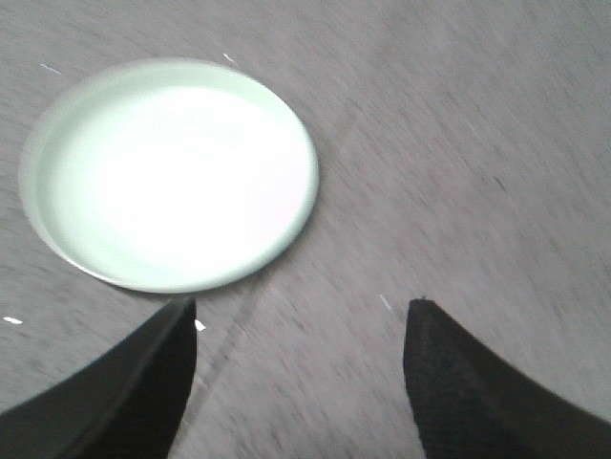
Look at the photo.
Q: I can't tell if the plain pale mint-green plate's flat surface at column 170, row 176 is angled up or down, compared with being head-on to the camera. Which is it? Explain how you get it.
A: Normal (right, down, forward): x=0.08, y=-0.49, z=-0.87
Result: up
